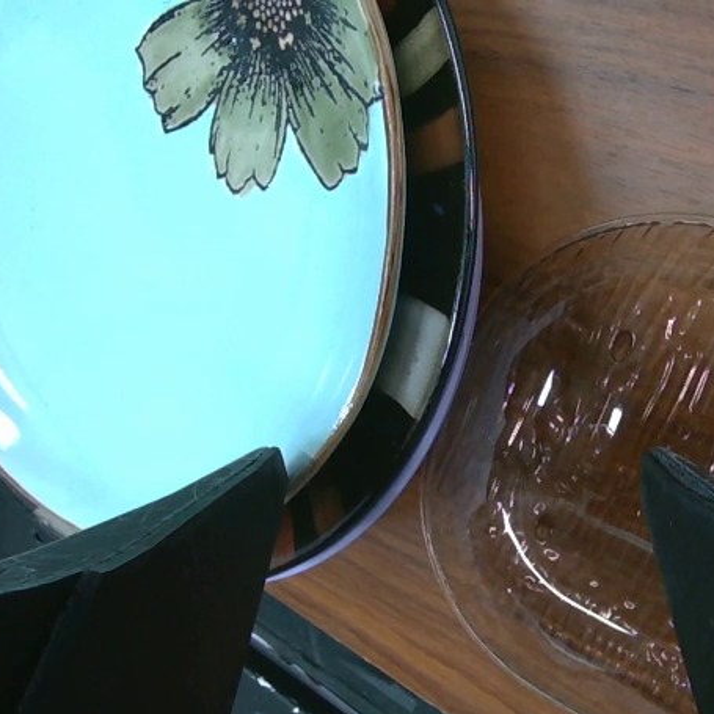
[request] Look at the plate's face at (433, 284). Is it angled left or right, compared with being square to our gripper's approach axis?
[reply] left
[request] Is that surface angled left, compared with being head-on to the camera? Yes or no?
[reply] yes
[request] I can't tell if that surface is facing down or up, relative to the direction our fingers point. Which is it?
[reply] up
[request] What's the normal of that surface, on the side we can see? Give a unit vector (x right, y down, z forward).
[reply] [-0.47, 0.15, -0.87]
